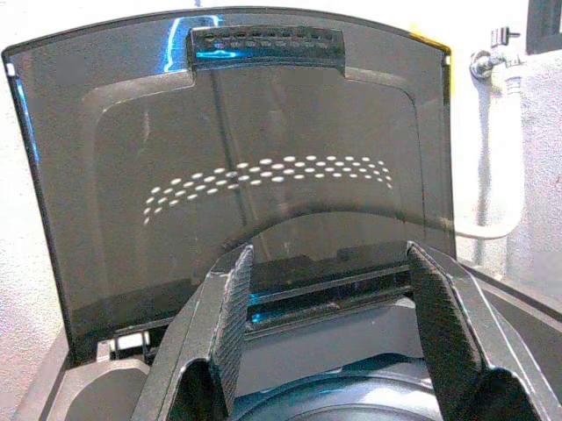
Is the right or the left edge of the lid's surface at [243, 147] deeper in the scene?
Right.
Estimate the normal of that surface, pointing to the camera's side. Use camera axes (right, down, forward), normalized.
(0.32, 0.22, -0.92)
